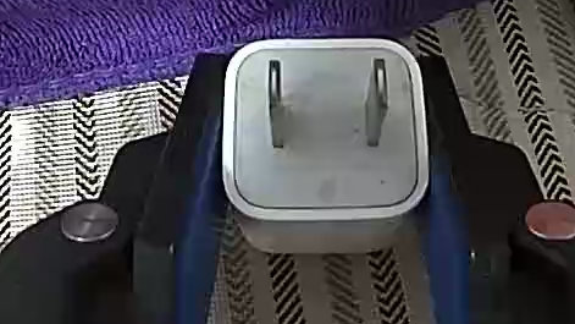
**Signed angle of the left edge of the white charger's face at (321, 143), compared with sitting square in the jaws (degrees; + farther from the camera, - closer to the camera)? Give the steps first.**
Normal (right, down, forward): x=-0.04, y=-0.24, z=-0.97
Line between the fingertips: x=1.00, y=0.01, z=-0.03
Result: 1

